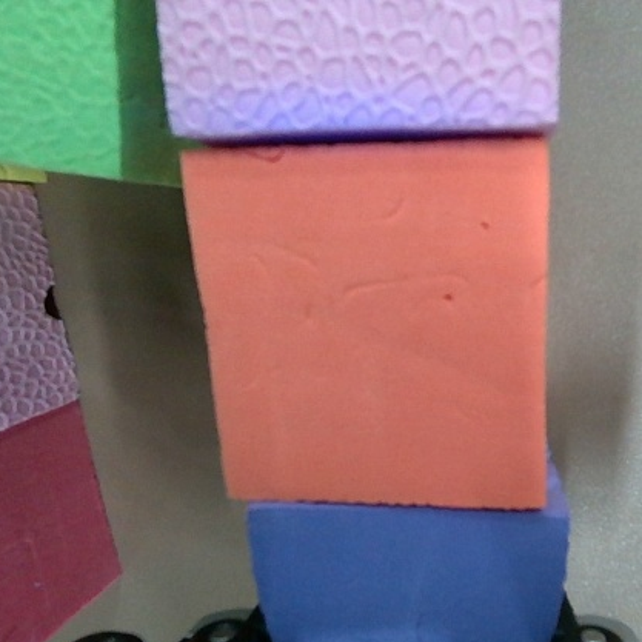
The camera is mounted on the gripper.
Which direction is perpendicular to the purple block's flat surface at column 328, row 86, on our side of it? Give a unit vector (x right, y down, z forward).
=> [-0.29, 0.16, -0.94]
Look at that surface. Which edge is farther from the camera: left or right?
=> left
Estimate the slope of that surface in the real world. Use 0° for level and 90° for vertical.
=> 1 degree
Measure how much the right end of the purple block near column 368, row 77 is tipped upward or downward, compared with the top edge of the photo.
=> 1 degree down
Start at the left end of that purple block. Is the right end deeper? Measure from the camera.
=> no
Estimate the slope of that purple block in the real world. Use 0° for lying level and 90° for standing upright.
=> 2 degrees
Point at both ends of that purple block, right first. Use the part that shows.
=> column 559, row 82 and column 161, row 72
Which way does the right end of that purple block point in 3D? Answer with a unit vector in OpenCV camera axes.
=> [0.96, 0.04, -0.28]
